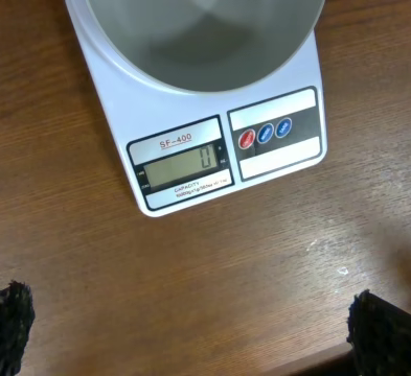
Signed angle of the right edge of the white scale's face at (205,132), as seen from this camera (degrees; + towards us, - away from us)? -13
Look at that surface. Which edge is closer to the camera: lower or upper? upper
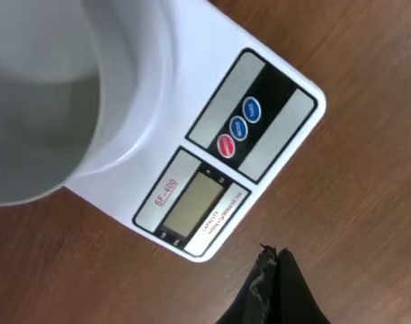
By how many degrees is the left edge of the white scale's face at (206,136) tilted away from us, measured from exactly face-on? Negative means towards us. 12
